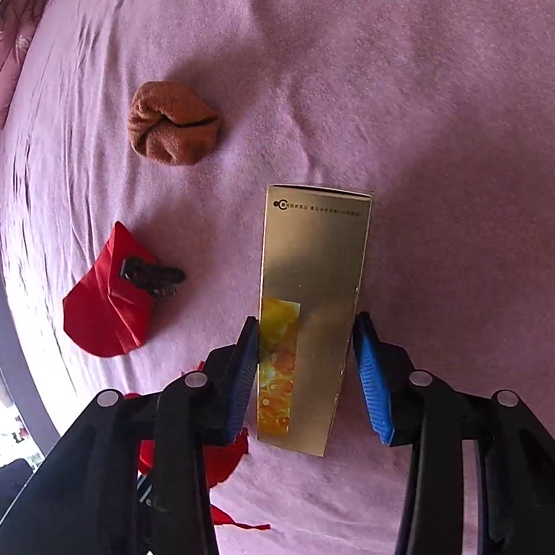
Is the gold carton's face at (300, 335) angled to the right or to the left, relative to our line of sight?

To the left

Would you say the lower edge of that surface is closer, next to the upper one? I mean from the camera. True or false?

False

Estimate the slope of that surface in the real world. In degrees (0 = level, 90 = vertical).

16°

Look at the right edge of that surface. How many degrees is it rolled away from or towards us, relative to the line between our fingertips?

11° towards us

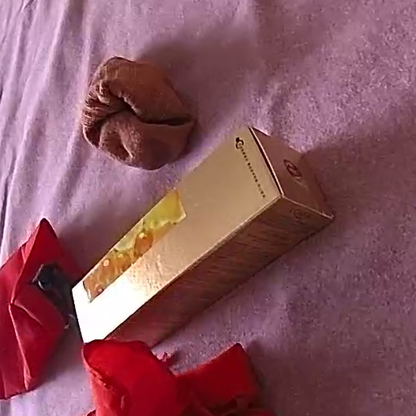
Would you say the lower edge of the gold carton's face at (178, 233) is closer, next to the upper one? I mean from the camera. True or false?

True

